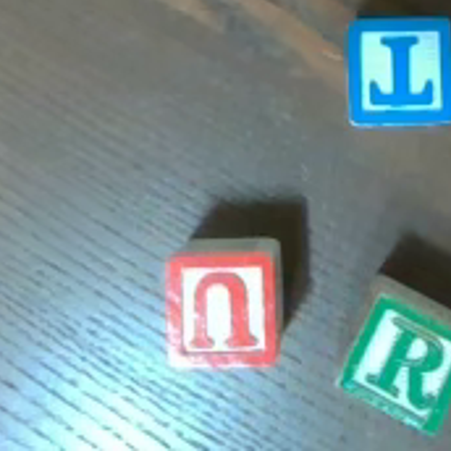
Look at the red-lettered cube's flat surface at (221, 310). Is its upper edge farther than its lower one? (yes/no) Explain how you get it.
Normal (right, down, forward): (-0.14, 0.11, -0.98)
Result: no
